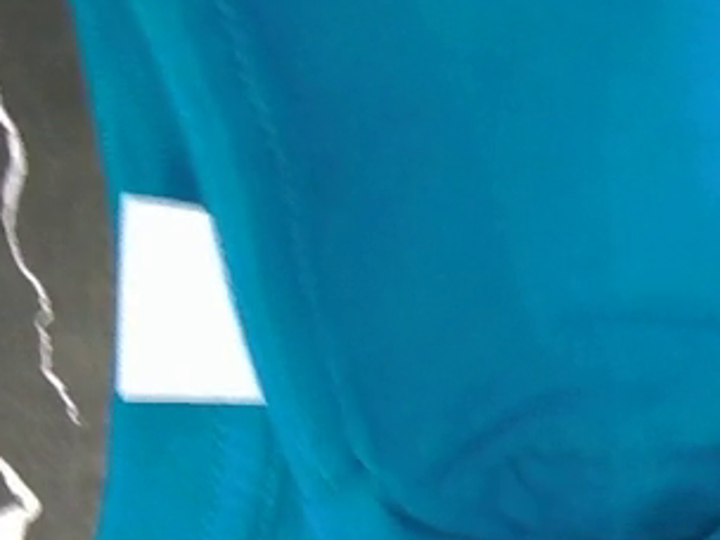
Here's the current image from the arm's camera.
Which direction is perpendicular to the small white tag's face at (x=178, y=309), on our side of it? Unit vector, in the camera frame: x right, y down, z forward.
x=-0.13, y=0.23, z=-0.96
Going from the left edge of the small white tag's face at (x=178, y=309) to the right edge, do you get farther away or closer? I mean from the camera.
closer
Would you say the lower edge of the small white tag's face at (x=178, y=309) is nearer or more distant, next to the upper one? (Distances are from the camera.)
more distant
